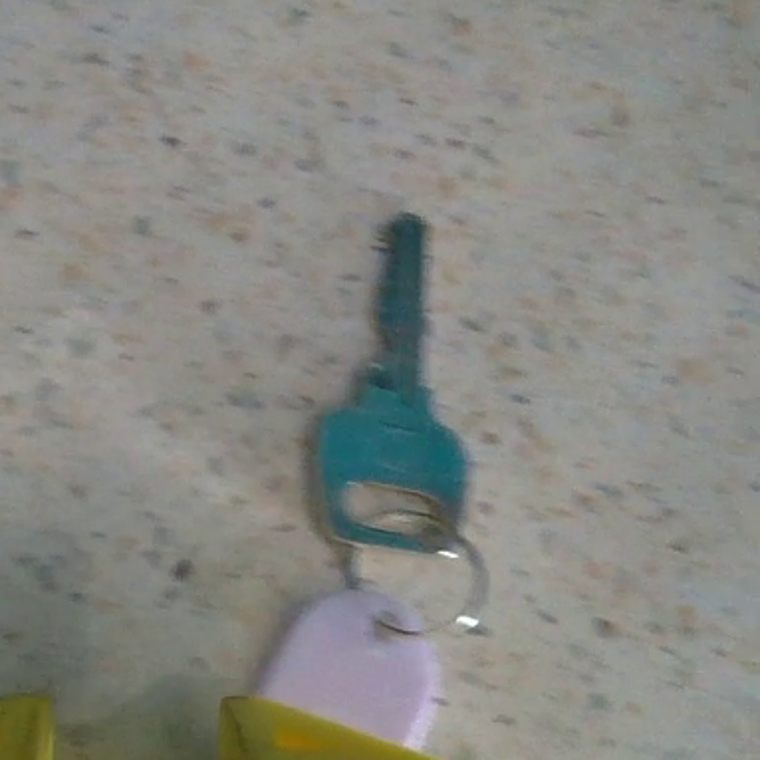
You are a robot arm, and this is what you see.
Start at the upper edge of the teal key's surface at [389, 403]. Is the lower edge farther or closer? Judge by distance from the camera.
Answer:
Closer
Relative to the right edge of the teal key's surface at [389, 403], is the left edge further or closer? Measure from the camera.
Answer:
Closer
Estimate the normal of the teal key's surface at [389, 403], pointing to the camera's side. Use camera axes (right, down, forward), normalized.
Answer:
(0.47, -0.29, -0.83)
